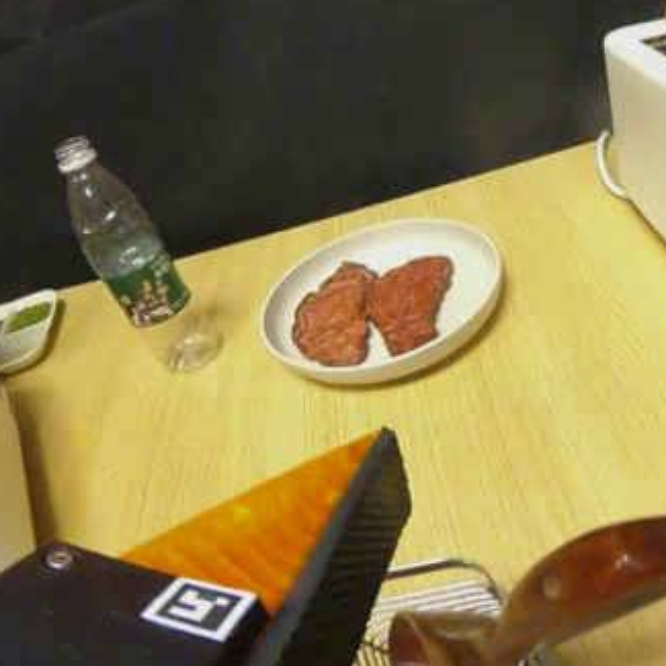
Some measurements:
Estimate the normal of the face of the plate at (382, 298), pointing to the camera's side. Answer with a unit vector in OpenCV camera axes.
x=-0.38, y=-0.73, z=-0.58

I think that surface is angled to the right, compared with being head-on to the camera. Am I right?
No

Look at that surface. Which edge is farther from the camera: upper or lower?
Upper

